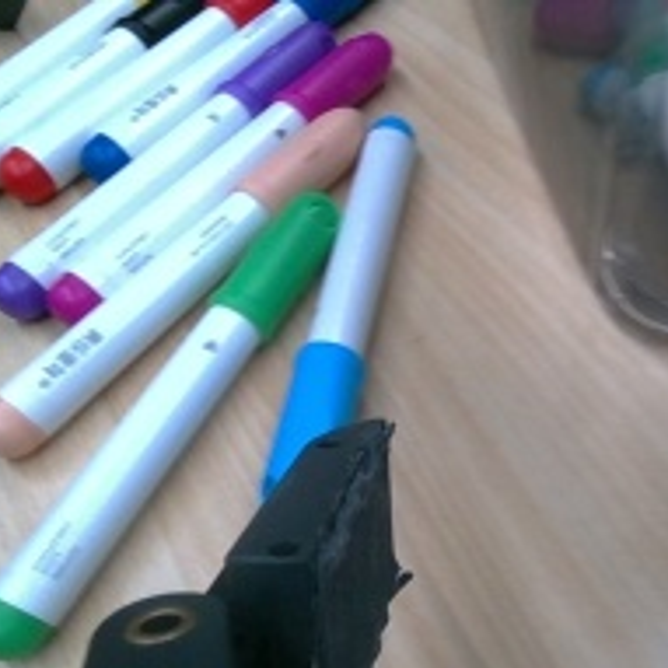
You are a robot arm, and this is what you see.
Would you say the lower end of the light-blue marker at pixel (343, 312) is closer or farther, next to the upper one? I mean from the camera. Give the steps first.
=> Ends: lower (286, 500); upper (402, 119)
Axis, upper to lower (right, down, forward): x=-0.24, y=0.78, z=-0.58
Result: closer
